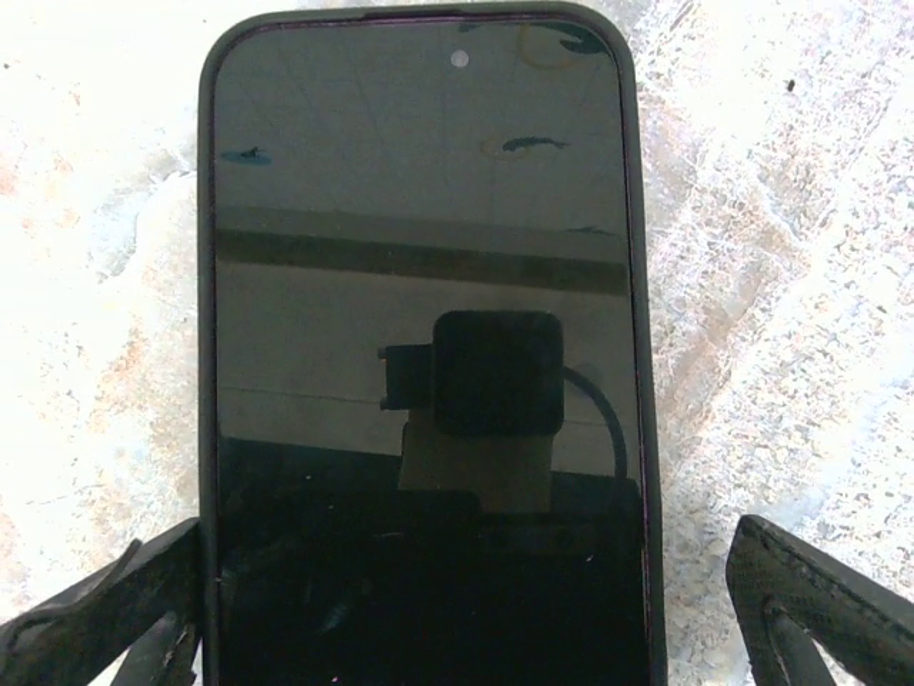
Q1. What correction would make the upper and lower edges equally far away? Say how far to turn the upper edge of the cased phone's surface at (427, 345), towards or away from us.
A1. turn it towards us by 2°

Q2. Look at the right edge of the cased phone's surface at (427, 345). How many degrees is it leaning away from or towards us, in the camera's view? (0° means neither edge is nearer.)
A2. towards by 4°

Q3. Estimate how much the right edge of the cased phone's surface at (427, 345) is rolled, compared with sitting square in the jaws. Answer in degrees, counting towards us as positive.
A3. -1

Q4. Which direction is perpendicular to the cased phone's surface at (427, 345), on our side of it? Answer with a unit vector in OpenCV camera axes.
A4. x=-0.01, y=-0.04, z=-1.00

